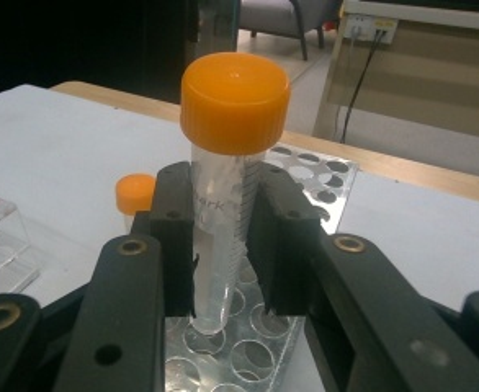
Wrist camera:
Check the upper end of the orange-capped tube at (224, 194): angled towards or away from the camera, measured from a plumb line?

towards the camera

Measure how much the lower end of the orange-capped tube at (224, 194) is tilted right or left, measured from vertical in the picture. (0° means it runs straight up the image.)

7 degrees left

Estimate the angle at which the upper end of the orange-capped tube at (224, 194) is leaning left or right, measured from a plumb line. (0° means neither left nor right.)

1 degree right

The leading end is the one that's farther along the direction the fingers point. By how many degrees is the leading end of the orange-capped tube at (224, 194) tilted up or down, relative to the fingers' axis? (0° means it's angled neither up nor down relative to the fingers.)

59 degrees down

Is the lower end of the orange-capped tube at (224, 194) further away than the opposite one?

yes

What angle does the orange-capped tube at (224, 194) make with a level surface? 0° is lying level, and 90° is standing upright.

78 degrees

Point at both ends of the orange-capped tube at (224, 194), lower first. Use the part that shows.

(207, 334) and (241, 54)

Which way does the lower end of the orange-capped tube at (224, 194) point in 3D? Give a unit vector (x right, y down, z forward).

(-0.11, 0.66, 0.74)

